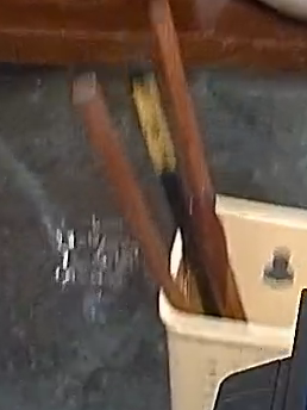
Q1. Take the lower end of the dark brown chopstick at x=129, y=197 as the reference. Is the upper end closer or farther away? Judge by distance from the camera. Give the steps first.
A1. Ends: upper x=79, y=77; lower x=183, y=314
Axis, lower to upper (right, down, forward): x=-0.34, y=-0.80, z=-0.49
Result: Closer

